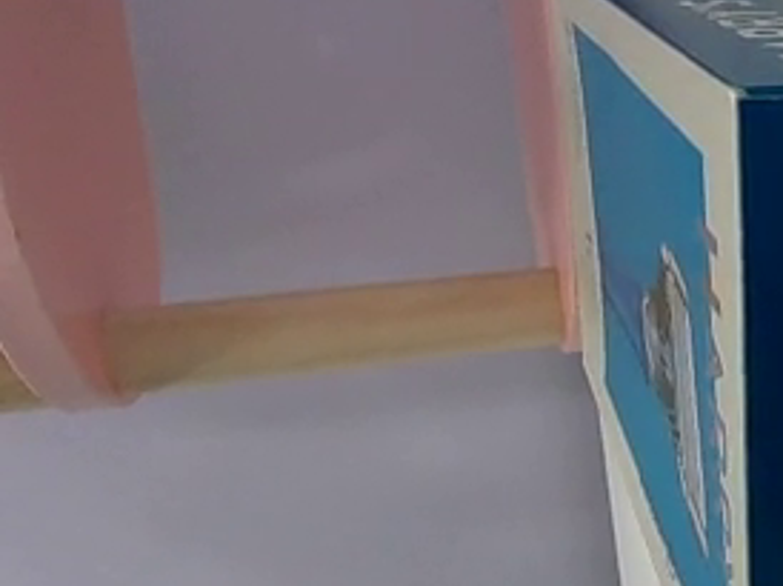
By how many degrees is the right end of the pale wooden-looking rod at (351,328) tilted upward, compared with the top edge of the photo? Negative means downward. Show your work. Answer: Ends: right (561,306); left (107,354)
Result: 6
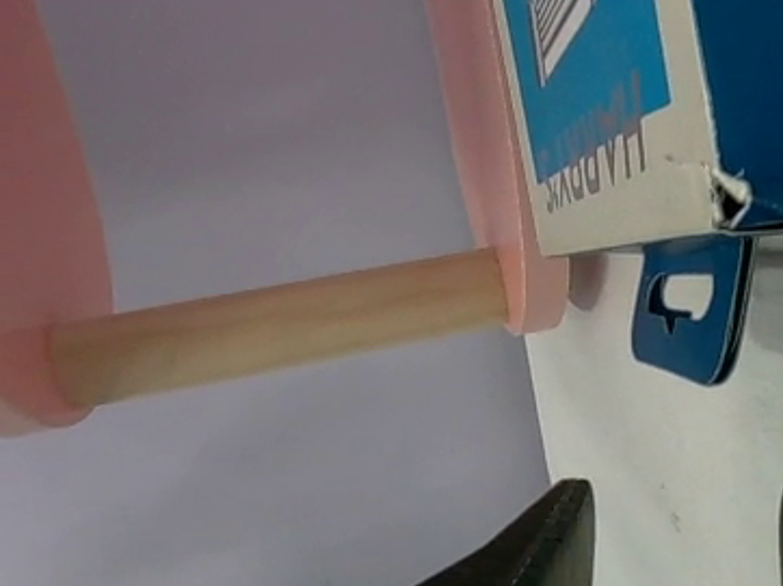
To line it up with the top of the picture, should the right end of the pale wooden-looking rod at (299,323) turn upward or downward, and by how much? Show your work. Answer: Ends: right (502,280); left (55,374)
Result: Turn it 12° downward
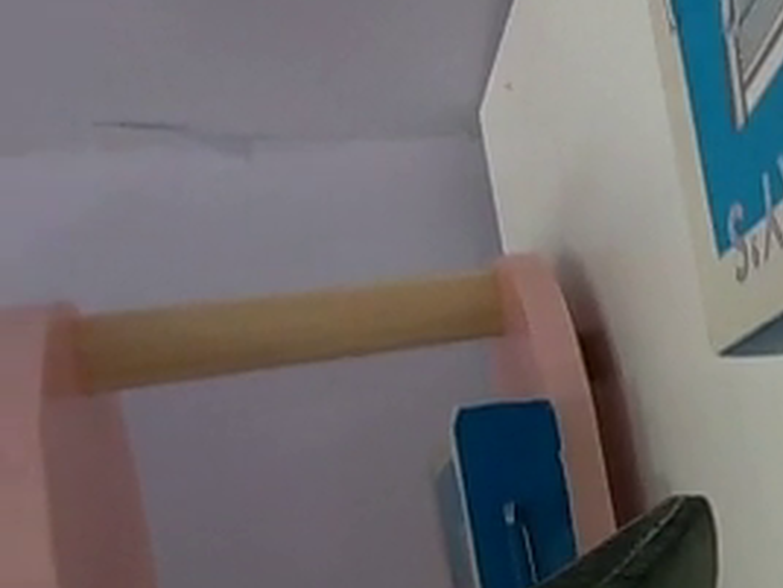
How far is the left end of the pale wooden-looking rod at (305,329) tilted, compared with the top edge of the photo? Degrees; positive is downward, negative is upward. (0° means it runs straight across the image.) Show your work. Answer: Ends: left (77,357); right (501,305)
Result: 7
